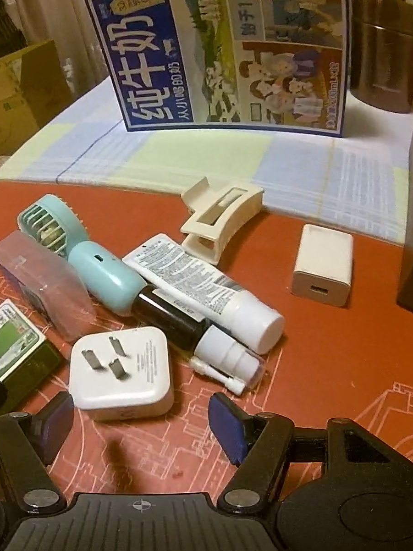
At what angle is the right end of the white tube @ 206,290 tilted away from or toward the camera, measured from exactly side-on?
Toward by 45 degrees.

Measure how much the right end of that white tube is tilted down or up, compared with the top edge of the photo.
Down by 36 degrees.

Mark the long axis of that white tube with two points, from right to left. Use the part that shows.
276,342 and 134,240

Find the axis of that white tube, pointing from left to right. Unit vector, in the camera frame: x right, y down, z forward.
(0.62, 0.40, -0.68)

